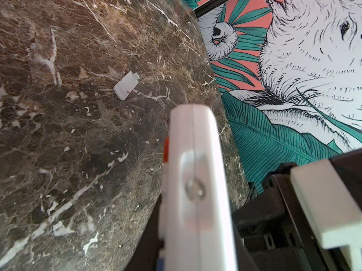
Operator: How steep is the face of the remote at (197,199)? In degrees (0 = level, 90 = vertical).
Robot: 57°.
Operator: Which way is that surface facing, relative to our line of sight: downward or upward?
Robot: Upward.
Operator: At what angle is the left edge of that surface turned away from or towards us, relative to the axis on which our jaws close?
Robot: 0°.
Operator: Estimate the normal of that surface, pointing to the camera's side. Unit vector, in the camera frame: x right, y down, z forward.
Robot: [-0.02, -0.46, -0.89]
